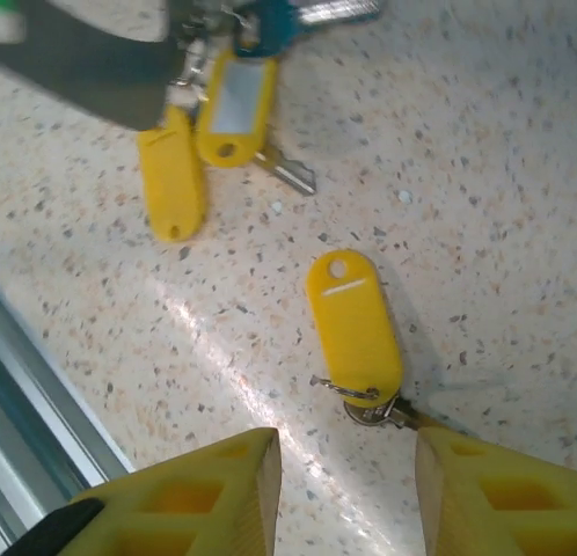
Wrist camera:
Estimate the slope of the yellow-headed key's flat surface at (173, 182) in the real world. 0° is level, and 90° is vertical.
2°
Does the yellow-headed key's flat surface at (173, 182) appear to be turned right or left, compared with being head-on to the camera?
left
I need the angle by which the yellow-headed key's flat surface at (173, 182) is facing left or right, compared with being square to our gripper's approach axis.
13° left
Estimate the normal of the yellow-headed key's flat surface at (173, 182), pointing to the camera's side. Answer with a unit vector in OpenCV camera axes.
(-0.33, -0.05, -0.94)
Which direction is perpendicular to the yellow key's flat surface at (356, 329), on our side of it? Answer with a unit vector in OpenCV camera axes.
(-0.31, -0.12, -0.94)
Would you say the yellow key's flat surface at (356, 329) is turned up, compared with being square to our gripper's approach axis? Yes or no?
yes
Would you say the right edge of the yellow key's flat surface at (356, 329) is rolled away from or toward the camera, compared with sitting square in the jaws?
toward
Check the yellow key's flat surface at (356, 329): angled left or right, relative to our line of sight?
left
